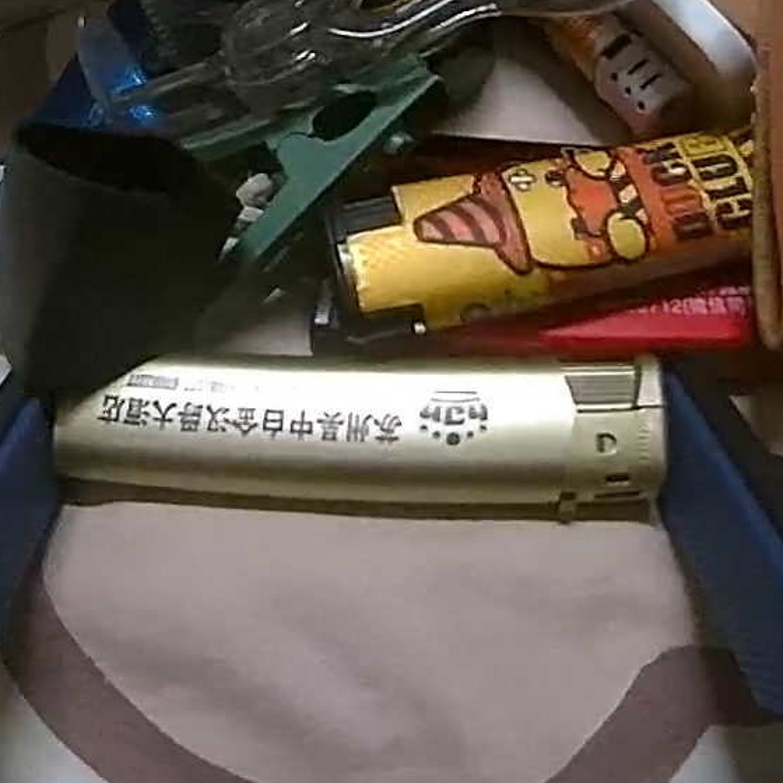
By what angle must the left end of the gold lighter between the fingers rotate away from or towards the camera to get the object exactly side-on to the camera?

turn it towards the camera by 2°

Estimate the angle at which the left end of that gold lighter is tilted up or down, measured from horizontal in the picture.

up by 3°

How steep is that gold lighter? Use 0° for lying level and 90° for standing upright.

1°

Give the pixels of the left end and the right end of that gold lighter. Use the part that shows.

column 56, row 409 and column 666, row 440

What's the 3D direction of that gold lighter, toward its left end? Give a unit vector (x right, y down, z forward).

x=-1.00, y=-0.05, z=0.00

